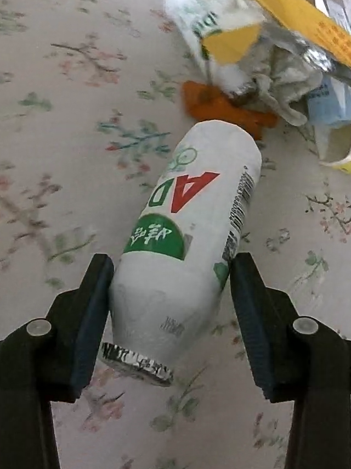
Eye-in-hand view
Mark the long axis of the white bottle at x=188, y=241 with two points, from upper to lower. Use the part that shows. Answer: x=234, y=124 and x=139, y=356
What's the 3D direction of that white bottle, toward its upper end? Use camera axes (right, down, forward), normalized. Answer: [0.36, -0.82, 0.46]
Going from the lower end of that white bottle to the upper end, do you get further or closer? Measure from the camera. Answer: Further.
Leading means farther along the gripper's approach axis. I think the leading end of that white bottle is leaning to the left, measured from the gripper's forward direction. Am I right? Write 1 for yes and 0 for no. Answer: 0
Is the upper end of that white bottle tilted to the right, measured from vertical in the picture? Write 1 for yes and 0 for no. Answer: 1
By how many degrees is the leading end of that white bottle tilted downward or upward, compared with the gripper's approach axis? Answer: 36 deg upward.
